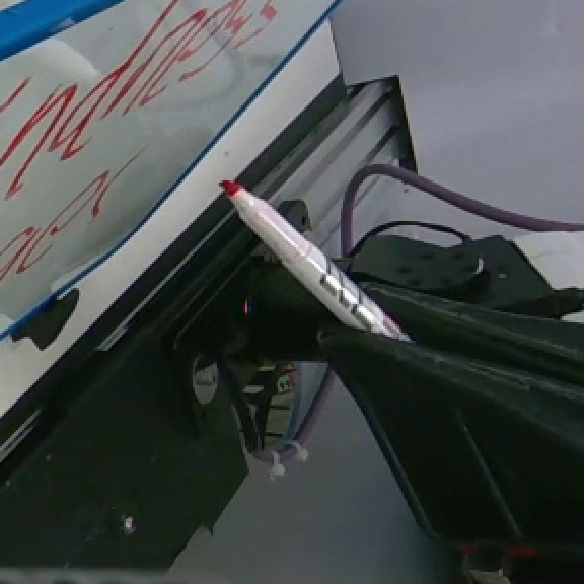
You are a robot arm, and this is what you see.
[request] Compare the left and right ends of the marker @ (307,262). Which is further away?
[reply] right
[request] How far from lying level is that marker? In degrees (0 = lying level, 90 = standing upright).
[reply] 22°
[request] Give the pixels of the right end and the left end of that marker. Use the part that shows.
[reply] (398,348) and (223,182)
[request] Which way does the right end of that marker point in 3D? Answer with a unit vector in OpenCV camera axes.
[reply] [0.59, 0.65, 0.48]
